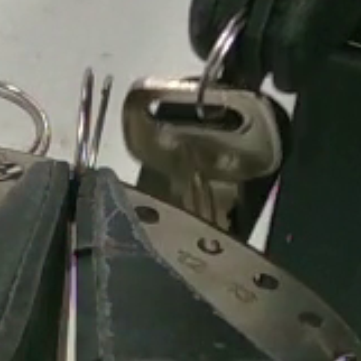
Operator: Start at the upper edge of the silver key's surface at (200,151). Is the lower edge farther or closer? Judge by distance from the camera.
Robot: Farther
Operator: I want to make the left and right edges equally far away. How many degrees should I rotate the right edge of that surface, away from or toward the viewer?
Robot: Turn it 8 degrees away from the viewer
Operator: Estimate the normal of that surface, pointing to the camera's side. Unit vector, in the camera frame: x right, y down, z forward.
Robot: x=-0.11, y=0.73, z=-0.67
